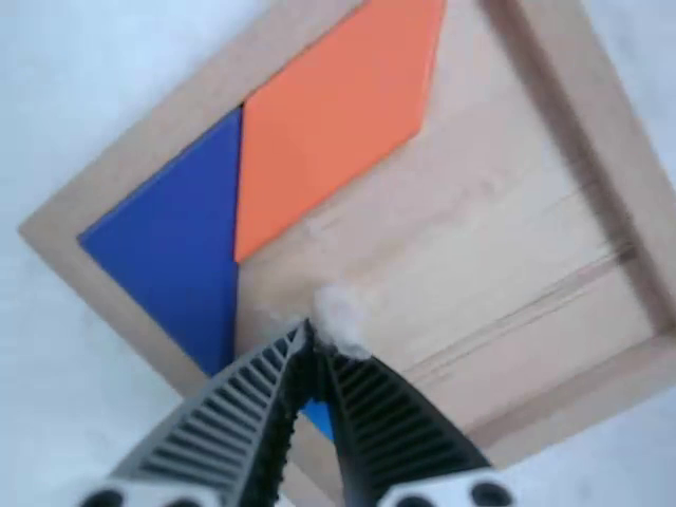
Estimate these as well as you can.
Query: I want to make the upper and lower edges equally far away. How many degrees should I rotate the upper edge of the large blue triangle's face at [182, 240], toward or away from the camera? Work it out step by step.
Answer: Normal (right, down, forward): x=-0.02, y=0.38, z=-0.92
Result: turn it away from the camera by 22°
